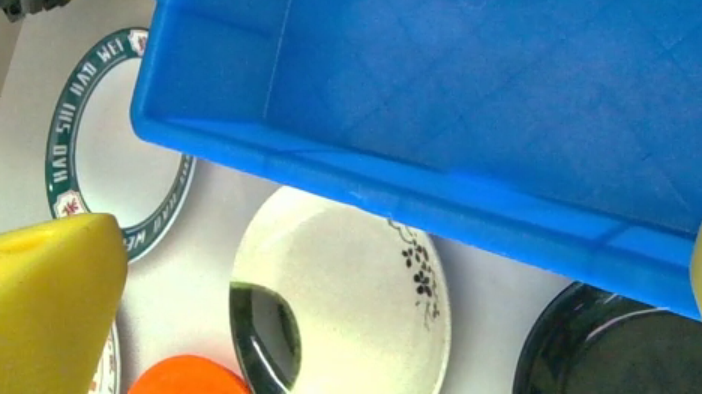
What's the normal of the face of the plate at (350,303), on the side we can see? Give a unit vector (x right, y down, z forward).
[-0.55, 0.04, -0.84]
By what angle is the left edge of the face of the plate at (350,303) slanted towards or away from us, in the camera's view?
away by 34°
